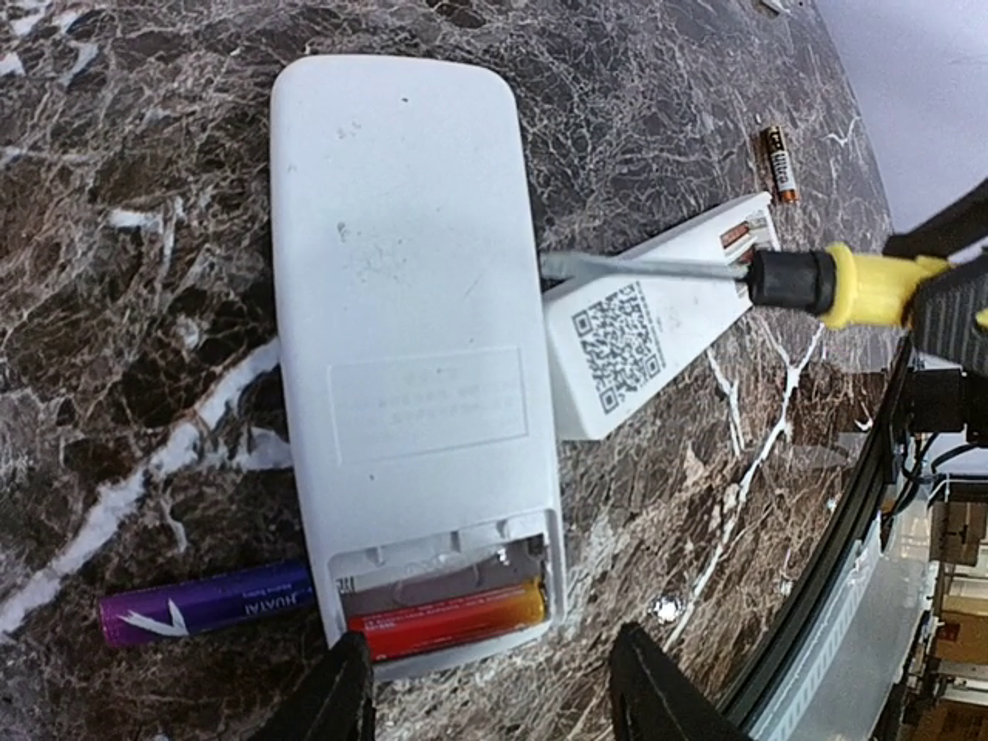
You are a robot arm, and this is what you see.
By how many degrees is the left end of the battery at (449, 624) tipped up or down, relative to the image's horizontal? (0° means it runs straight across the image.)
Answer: 12 degrees down
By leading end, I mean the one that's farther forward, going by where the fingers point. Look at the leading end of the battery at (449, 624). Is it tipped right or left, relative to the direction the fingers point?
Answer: right
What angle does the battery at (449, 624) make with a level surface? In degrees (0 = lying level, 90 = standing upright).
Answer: 10 degrees
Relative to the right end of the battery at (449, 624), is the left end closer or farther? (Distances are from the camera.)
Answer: closer
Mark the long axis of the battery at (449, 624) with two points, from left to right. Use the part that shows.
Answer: (351, 642) and (545, 600)
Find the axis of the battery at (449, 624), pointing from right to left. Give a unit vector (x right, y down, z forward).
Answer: [-0.90, 0.04, -0.43]
